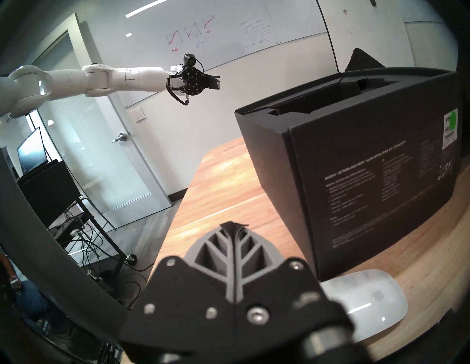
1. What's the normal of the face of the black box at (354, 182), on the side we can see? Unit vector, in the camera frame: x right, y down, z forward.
x=0.13, y=0.42, z=-0.90
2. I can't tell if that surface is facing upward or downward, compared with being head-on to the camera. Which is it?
down
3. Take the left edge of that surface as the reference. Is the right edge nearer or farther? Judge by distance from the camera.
farther
